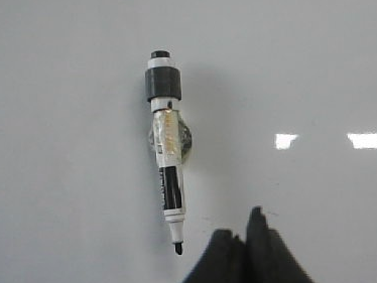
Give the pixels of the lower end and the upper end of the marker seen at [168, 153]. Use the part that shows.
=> [179, 254] and [157, 51]
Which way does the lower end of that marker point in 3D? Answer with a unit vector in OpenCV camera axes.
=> x=0.11, y=0.99, z=-0.10
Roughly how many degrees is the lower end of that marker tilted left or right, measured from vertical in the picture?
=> 6 deg right
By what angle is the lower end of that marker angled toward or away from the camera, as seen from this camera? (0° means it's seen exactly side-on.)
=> 5 deg toward the camera
